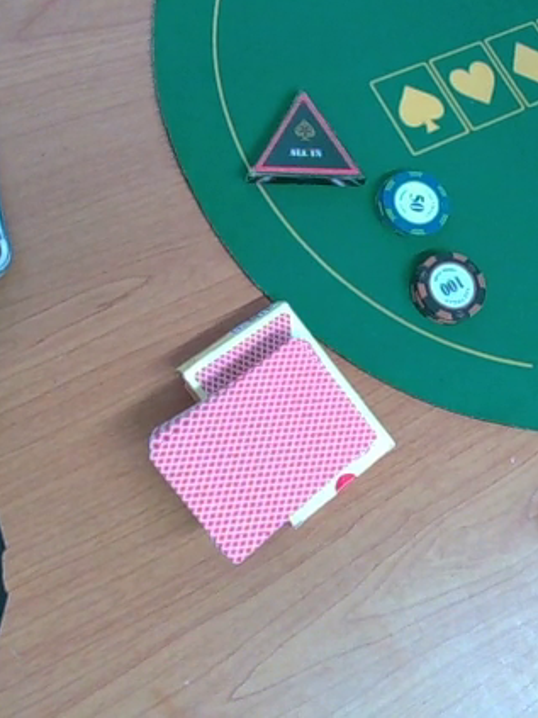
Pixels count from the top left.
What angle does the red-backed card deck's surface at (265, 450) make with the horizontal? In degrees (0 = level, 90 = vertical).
2°.

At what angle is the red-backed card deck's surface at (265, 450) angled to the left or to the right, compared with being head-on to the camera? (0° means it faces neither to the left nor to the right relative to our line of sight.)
7° right.

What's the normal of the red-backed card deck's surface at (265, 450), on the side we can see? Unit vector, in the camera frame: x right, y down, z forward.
x=0.13, y=-0.24, z=-0.96

